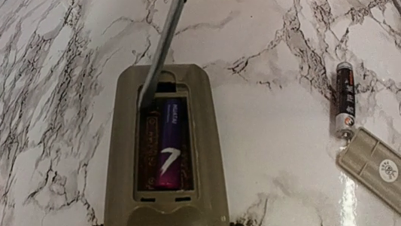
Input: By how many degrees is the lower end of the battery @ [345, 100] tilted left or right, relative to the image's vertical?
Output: Left by 1 deg
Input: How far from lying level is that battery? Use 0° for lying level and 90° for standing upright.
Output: 0 deg
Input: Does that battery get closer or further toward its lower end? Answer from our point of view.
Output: Closer
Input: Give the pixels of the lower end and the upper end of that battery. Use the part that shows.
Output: [343, 139] and [344, 62]
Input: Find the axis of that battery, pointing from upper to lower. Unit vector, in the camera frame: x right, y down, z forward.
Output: (-0.32, 0.85, -0.43)
